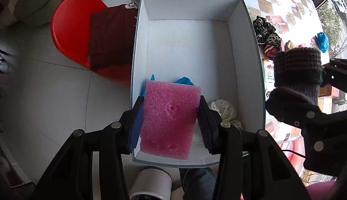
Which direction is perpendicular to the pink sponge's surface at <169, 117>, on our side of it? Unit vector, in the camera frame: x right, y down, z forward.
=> [-0.03, 0.13, -0.99]
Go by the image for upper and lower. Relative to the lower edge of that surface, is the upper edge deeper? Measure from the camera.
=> No.
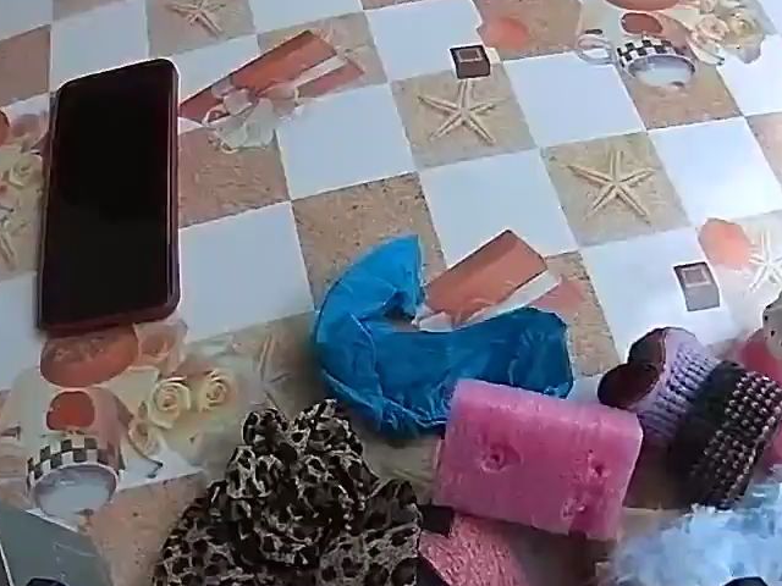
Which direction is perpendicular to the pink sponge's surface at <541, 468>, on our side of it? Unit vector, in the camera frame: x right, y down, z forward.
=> [-0.21, 0.23, -0.95]
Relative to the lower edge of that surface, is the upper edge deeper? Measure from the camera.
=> No.
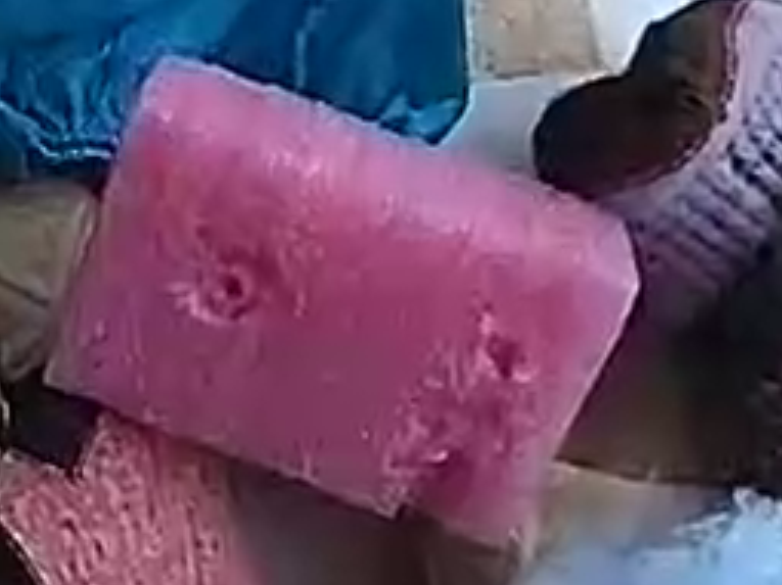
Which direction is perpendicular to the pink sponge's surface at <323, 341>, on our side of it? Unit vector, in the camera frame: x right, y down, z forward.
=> [-0.06, 0.46, -0.88]
